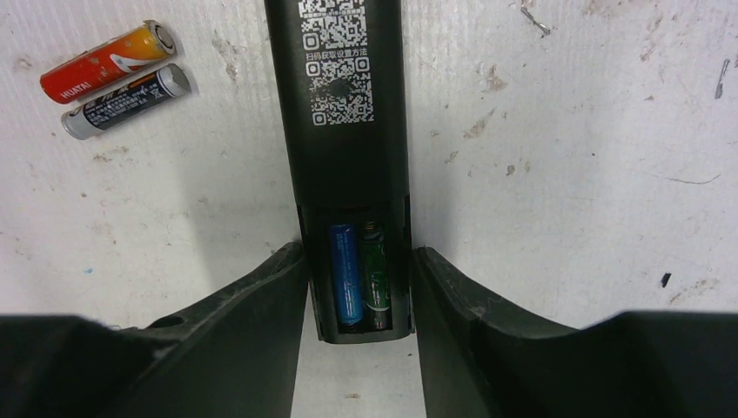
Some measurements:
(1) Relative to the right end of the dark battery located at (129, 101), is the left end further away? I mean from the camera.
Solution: Yes.
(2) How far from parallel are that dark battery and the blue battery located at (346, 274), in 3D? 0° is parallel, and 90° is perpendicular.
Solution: 72 degrees.
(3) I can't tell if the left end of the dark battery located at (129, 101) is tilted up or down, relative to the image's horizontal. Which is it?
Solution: Down.
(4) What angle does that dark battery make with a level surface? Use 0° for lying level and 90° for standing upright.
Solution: 0 degrees.
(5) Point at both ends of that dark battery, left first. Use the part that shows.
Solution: (66, 130) and (185, 75)
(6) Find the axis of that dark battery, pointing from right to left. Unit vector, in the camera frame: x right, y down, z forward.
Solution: x=-0.93, y=0.34, z=0.13
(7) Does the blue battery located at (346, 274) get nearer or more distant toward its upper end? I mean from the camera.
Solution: Nearer.
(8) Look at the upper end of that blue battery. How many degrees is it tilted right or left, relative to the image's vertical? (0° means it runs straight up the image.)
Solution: Left by 6 degrees.
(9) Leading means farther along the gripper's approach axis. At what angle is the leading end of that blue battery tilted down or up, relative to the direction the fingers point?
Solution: Up by 61 degrees.
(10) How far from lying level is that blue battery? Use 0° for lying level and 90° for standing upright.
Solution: 1 degree.
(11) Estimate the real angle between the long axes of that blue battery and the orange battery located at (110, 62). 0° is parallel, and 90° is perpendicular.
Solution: 72 degrees.
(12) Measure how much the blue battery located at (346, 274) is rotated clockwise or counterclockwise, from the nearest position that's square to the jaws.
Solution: Counterclockwise by 5 degrees.
